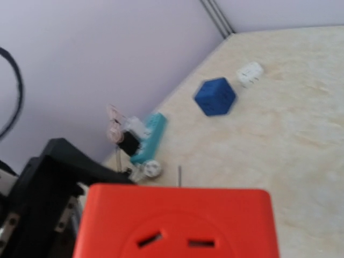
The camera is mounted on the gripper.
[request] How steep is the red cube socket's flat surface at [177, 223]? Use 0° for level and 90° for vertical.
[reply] 35°
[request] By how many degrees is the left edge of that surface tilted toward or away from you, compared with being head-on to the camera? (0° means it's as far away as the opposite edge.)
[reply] away from me by 1°
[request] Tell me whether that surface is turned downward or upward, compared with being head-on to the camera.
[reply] upward
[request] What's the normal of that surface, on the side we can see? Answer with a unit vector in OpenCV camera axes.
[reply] x=-0.04, y=-0.67, z=-0.74
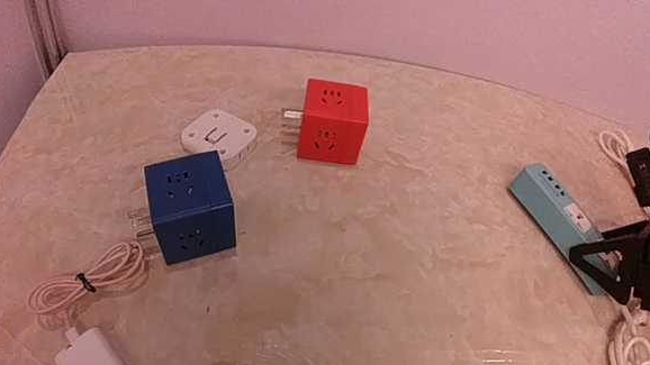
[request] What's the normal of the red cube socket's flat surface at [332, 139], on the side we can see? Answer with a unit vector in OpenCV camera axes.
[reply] x=-0.05, y=0.73, z=-0.68
